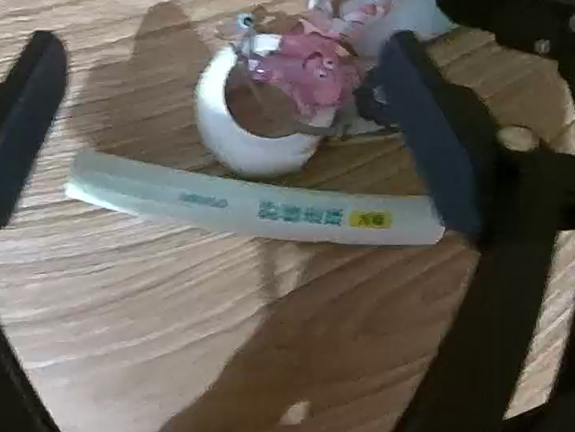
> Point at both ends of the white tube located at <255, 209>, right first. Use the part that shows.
<444, 222> and <70, 167>
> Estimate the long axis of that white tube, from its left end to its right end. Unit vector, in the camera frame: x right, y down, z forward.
(0.98, 0.15, 0.16)
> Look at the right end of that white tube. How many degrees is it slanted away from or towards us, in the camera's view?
Away by 7°.
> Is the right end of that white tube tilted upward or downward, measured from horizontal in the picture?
Down.
